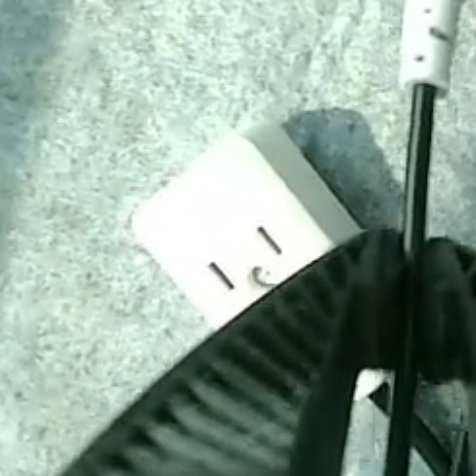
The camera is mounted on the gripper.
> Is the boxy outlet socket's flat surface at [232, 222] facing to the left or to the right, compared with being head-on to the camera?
To the left.
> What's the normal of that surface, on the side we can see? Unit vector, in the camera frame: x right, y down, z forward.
[-0.42, 0.16, -0.89]
